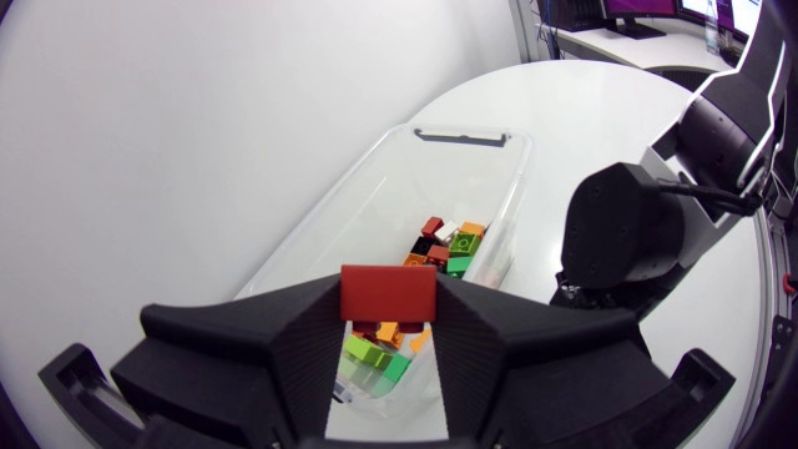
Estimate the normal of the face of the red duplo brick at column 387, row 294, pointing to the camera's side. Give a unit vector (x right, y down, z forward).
[0.05, -0.15, -0.99]

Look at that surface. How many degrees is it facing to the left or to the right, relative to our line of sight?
right by 1°

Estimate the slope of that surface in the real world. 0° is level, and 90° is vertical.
40°

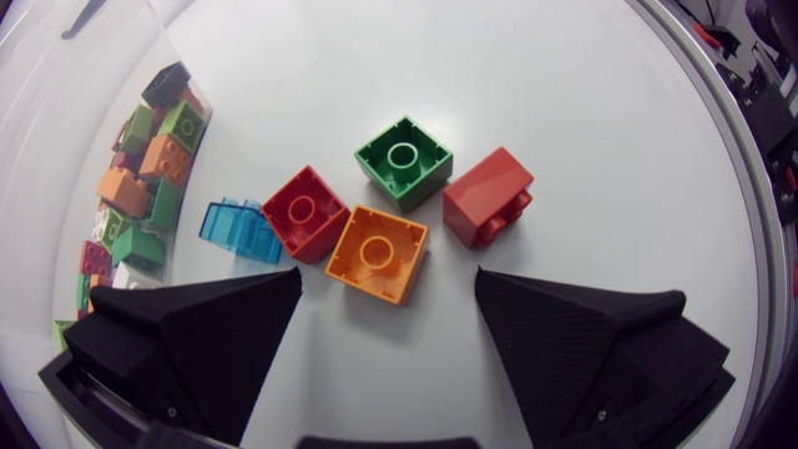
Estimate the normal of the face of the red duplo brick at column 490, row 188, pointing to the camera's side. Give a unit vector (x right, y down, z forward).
[-0.14, -0.32, -0.94]

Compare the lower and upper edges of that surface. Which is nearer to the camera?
lower

